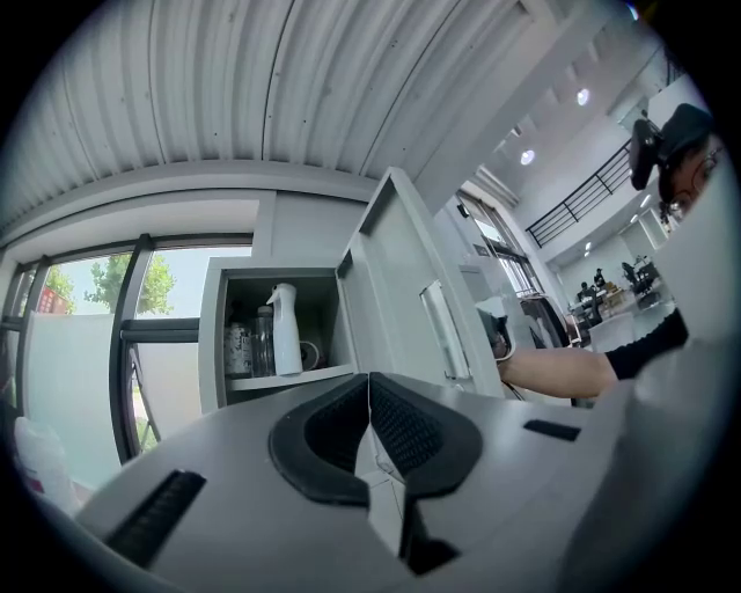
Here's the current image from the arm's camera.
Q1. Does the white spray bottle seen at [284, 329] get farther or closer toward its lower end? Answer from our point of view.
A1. closer

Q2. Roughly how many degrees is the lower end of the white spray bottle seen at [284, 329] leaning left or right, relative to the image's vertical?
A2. right by 6°

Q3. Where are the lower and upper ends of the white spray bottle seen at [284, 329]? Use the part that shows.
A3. [290, 376] and [281, 283]

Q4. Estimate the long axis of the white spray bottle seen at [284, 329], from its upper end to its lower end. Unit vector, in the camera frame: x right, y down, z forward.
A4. (0.26, 0.89, -0.37)

